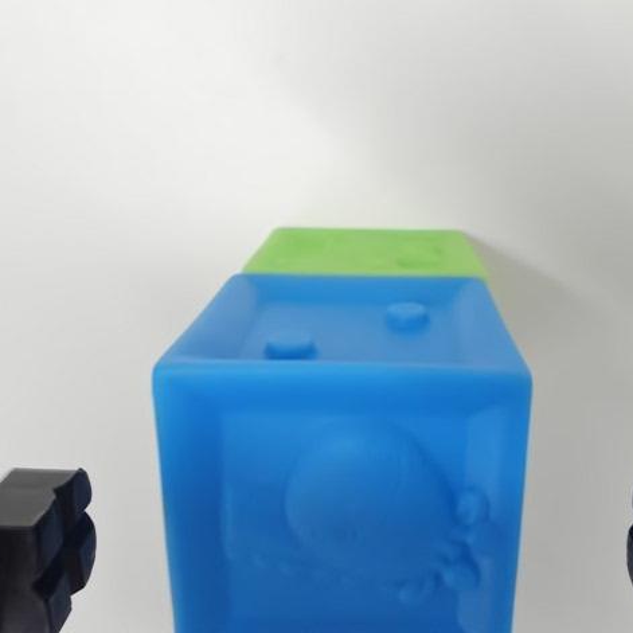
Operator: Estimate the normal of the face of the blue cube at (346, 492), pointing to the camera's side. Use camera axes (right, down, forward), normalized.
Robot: [-0.08, 0.27, -0.96]
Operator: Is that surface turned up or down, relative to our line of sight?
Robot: down
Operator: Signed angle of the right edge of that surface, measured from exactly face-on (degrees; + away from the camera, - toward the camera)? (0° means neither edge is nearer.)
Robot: -2
